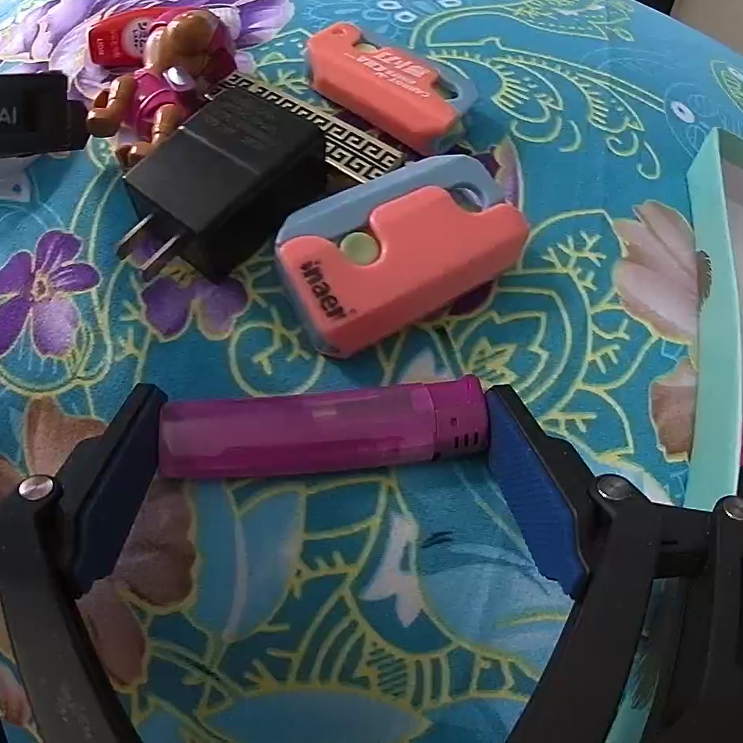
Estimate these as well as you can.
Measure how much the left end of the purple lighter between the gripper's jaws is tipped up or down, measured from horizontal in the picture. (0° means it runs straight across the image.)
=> 5 degrees down
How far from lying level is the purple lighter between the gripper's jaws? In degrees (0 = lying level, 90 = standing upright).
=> 1 degree
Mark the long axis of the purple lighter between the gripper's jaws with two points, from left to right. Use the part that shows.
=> 157,443 and 488,413
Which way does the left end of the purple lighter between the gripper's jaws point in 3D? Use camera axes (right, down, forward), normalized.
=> x=-0.99, y=0.10, z=-0.12
